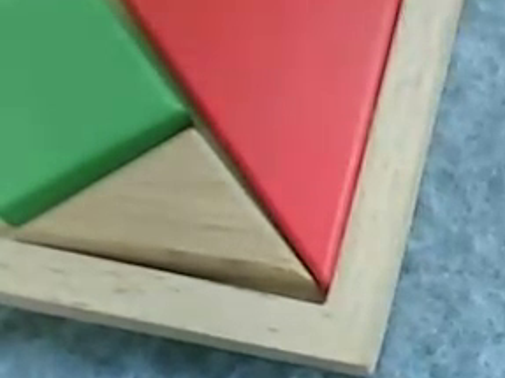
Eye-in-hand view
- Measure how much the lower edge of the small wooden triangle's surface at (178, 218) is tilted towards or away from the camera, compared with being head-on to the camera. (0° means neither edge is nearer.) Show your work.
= Normal (right, down, forward): (-0.24, -0.40, -0.88)
Result: Towards by 23 deg
